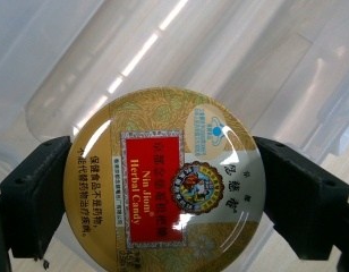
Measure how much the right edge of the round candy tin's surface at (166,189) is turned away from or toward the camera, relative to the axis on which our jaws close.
1 deg toward.
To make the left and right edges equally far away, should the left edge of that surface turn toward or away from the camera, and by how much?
Turn it 5 deg away from the camera.
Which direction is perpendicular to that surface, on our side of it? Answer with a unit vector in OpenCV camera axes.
[0.12, -0.01, -0.99]
